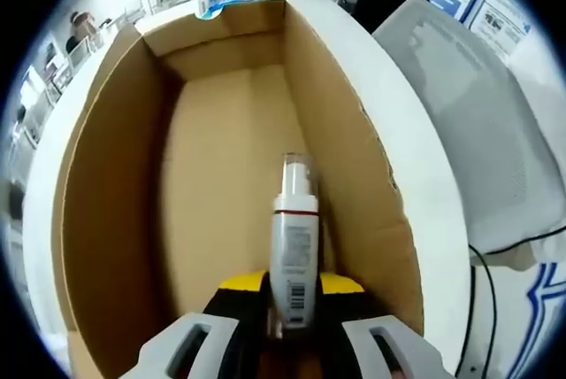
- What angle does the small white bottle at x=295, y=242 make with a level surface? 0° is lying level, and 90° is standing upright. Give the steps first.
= Ends: upper x=297, y=153; lower x=293, y=330
Axis, lower to upper (right, down, forward): (0.05, -0.92, 0.40)
Up: (0.04, -0.30, -0.95)
Result: 6 degrees
